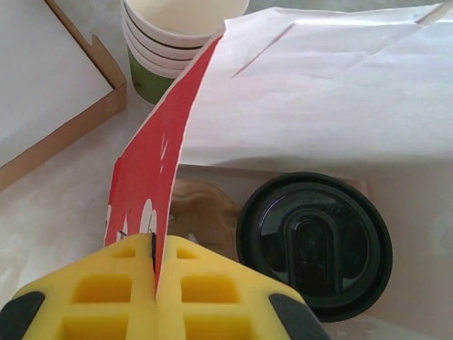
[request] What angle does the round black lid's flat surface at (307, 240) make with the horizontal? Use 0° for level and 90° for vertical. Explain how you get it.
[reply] Normal (right, down, forward): x=-0.01, y=-0.23, z=-0.97
Up: x=0.30, y=-0.17, z=-0.94
Result: 18 degrees.
